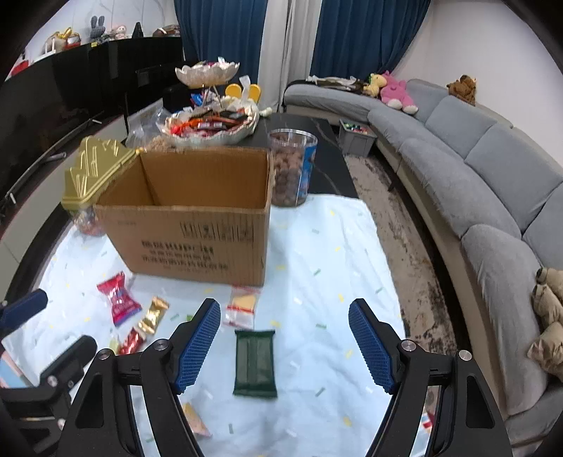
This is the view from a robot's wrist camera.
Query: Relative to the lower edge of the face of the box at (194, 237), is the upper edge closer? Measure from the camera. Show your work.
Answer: Normal (right, down, forward): (-0.01, 0.71, -0.70)
Result: yes
